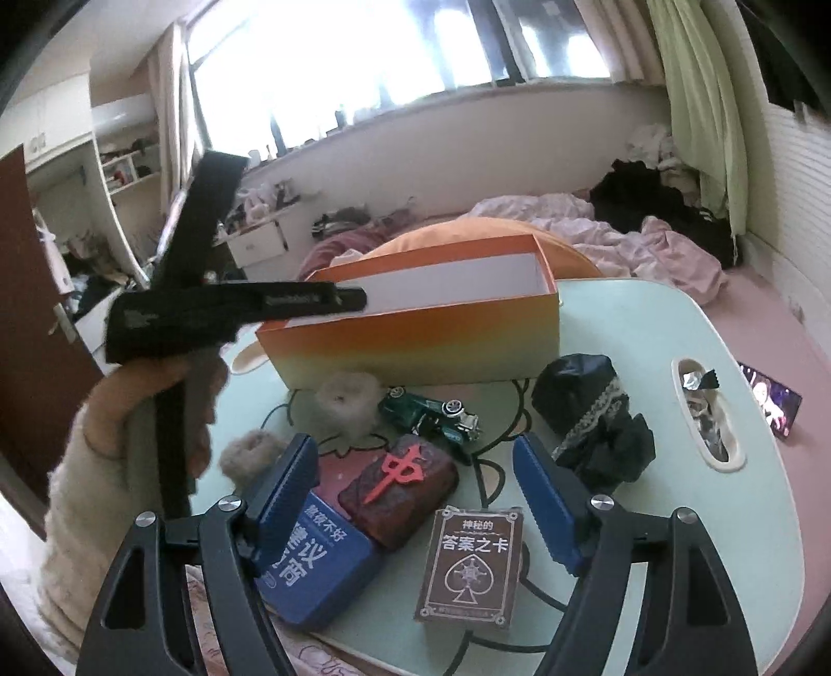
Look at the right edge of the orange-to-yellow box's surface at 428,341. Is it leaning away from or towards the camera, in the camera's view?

towards the camera

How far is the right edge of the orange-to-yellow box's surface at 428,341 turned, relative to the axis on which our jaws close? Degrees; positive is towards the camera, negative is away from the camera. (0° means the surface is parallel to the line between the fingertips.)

10

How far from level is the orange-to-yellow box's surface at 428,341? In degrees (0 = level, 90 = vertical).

90°

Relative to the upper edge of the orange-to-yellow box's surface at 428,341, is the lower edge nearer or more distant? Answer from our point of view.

more distant

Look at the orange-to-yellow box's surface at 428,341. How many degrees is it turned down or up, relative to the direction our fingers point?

down by 22°

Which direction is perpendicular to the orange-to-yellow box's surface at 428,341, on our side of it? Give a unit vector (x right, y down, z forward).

x=-0.17, y=0.56, z=-0.81

